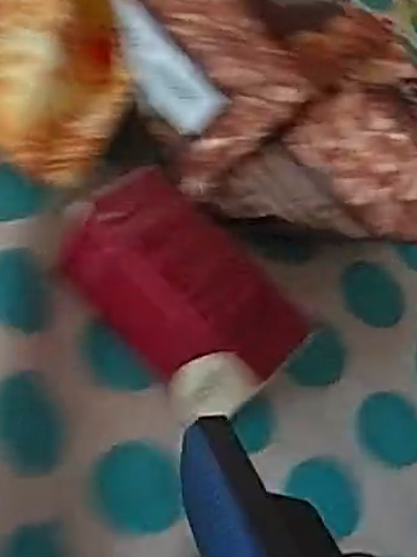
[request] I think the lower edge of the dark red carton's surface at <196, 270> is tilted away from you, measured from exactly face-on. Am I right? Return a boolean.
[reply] false
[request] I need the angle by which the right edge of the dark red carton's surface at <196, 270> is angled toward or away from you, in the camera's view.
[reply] away by 21 deg
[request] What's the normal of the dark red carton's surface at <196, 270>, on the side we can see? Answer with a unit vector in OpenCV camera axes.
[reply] [0.35, -0.41, -0.84]
